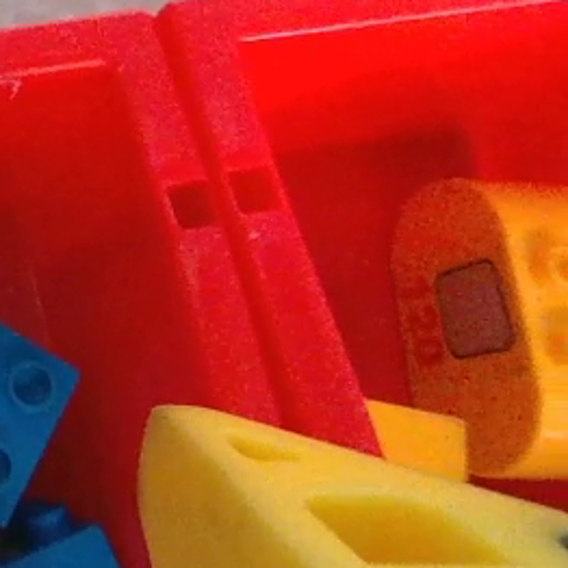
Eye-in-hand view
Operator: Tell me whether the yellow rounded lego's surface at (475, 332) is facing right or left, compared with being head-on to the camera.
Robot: left
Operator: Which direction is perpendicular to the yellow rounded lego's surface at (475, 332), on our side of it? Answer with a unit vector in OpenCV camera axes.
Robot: x=-0.89, y=-0.02, z=-0.46
